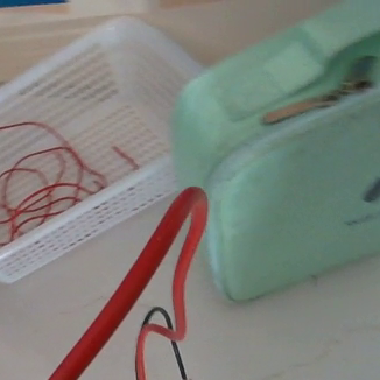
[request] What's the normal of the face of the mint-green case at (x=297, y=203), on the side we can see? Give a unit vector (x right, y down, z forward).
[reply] [0.41, 0.68, -0.61]
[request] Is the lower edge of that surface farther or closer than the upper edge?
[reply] farther
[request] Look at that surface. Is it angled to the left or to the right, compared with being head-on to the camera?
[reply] right
